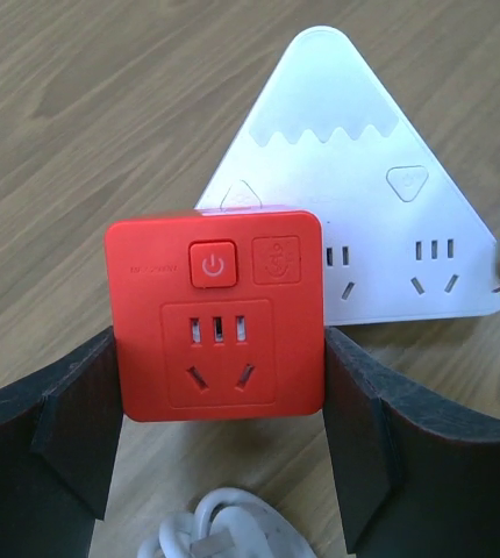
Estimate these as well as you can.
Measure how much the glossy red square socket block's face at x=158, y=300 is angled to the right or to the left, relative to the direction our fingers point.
To the left by 1 degree
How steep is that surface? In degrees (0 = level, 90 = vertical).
24 degrees
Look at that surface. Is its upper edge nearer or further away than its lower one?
Nearer
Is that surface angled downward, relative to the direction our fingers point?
No
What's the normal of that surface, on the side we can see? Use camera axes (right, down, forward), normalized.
(0.00, 0.11, -0.99)
